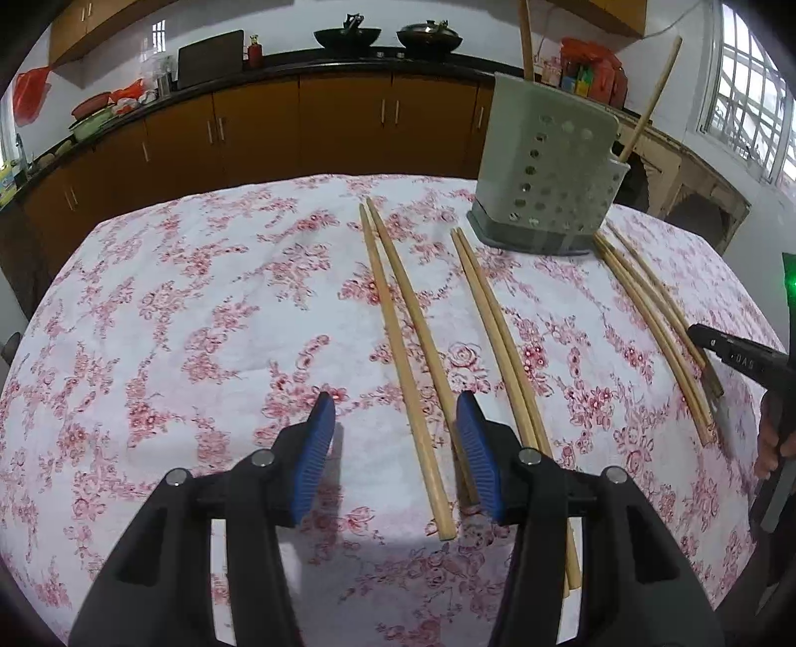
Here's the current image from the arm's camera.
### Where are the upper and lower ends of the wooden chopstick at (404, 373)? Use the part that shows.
(360, 204) and (449, 540)

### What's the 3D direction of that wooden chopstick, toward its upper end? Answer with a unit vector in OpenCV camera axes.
x=-0.21, y=-0.74, z=0.64

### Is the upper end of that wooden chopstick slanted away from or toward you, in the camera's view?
away

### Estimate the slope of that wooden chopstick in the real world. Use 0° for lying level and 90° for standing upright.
1 deg

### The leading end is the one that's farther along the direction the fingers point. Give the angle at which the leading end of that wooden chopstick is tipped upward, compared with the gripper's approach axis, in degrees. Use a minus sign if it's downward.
34

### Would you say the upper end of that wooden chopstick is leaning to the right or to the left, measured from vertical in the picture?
left

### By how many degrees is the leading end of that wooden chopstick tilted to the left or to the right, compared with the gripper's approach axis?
left by 14 deg

